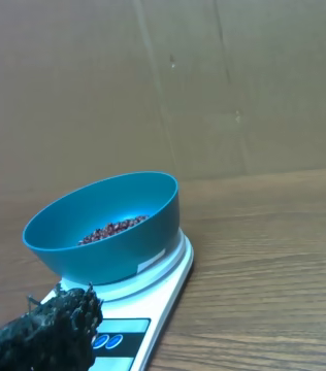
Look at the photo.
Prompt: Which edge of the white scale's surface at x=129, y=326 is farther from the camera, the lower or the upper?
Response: upper

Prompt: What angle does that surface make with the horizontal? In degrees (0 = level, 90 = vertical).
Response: 6 degrees

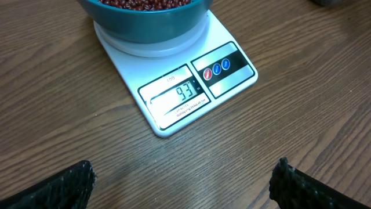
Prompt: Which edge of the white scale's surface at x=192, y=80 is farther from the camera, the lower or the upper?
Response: upper

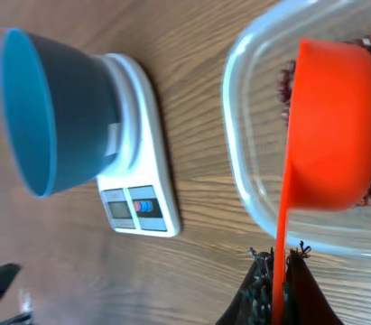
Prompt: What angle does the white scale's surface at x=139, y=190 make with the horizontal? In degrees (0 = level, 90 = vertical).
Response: 6 degrees

